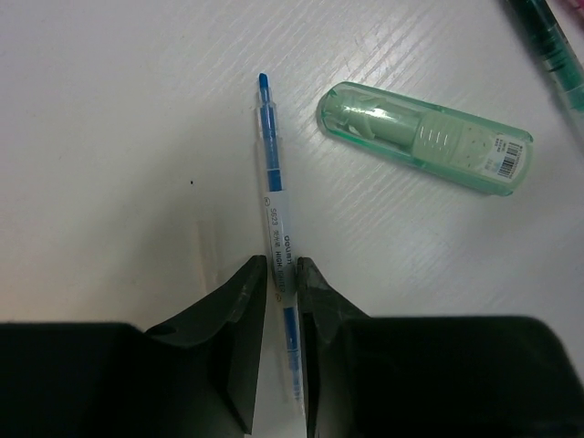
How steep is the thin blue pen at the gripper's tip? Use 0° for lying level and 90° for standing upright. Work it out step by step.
Ends: upper 261,73; lower 300,406
Axis, lower to upper (right, down, forward): (-0.11, -0.98, -0.18)
Up: (0.06, 0.18, -0.98)
Result: 0°
